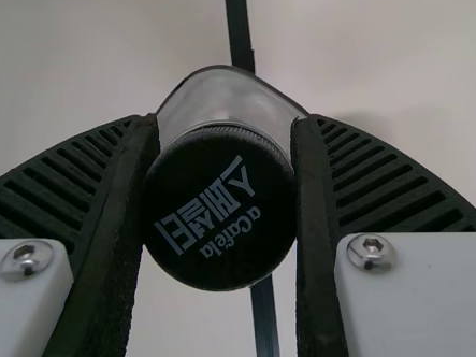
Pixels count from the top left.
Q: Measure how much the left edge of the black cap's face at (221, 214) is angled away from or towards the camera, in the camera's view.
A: 4° away
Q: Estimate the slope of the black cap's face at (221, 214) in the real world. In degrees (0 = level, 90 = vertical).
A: 14°
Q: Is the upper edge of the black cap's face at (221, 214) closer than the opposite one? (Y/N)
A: Y
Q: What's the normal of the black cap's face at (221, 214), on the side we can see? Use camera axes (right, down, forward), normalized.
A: [-0.02, 0.31, -0.95]
